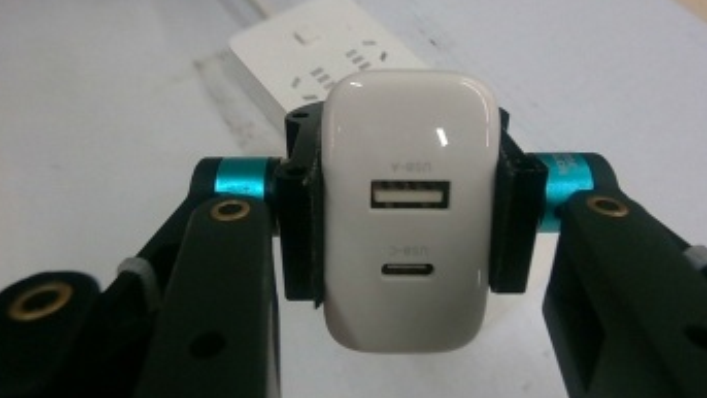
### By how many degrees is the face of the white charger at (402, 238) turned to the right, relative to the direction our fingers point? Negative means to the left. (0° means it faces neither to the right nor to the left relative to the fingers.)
-1

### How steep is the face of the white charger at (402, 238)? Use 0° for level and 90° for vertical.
43°

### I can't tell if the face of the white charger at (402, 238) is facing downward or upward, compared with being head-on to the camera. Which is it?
Down

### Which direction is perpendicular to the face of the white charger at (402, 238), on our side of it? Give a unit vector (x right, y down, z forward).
(-0.02, 0.25, -0.97)

